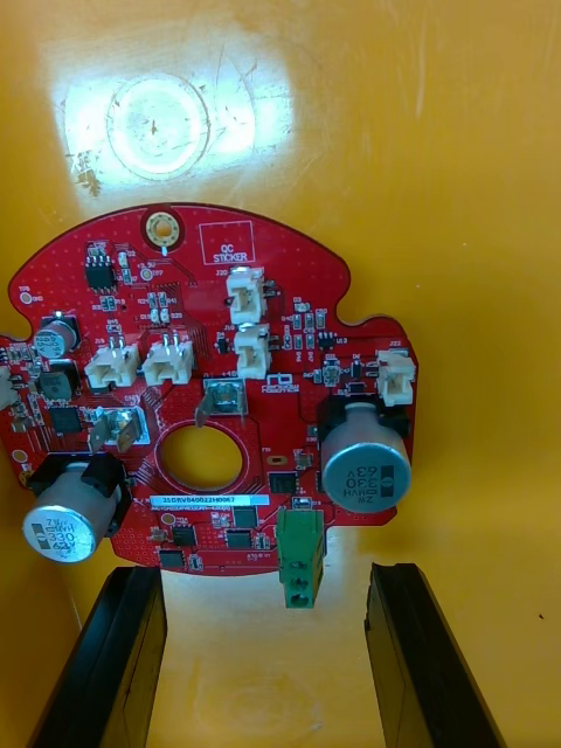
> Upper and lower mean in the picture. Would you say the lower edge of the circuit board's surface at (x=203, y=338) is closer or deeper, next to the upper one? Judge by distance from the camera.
deeper
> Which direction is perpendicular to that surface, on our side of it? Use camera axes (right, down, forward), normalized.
x=-0.04, y=0.45, z=-0.89
